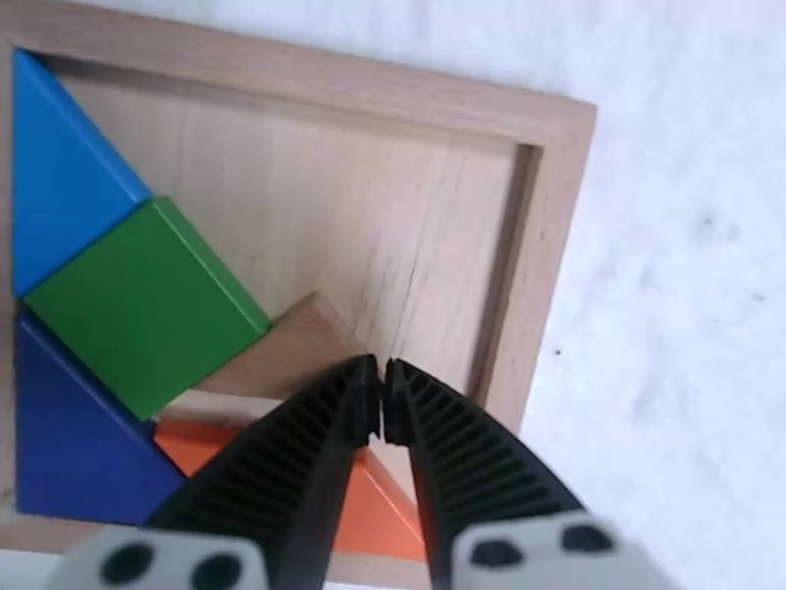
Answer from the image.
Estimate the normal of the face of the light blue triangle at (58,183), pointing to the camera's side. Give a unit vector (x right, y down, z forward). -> x=0.02, y=0.26, z=-0.97
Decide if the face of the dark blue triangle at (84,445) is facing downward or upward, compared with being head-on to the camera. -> down
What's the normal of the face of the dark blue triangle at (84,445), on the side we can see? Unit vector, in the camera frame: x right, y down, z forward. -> x=0.02, y=0.30, z=-0.95
